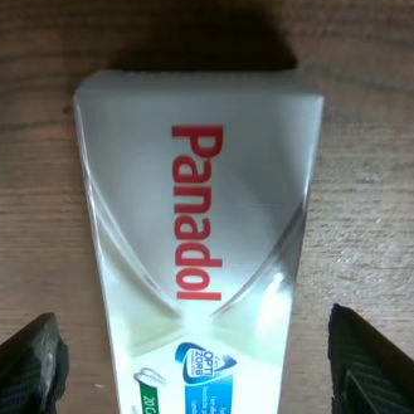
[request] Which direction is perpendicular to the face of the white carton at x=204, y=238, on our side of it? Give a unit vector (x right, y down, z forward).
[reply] (0.00, 0.48, -0.88)
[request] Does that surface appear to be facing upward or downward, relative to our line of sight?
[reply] down
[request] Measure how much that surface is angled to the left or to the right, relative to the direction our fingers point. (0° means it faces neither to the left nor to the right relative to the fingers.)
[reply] 3 degrees left
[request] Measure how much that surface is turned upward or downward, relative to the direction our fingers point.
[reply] 1 degree down
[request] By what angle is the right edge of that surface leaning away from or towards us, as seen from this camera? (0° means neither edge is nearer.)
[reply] 0 degrees
